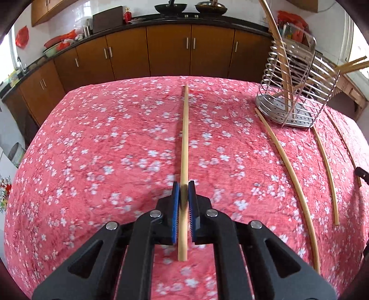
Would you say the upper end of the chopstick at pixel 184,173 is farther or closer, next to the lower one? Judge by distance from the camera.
farther
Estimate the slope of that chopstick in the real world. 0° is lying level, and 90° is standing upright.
1°
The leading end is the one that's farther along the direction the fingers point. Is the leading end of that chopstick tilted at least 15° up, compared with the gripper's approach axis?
yes
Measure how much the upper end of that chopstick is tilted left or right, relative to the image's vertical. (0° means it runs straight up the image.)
1° right
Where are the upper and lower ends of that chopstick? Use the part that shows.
186,84 and 182,261
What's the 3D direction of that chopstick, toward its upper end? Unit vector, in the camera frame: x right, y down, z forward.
x=0.02, y=-0.79, z=0.61
